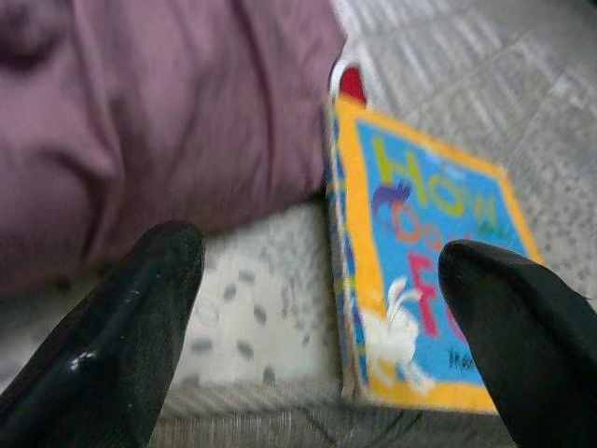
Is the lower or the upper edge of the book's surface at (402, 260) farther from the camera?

the upper edge

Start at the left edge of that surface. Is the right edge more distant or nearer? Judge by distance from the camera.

more distant

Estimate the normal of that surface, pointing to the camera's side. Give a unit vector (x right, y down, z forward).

[0.46, -0.53, -0.72]

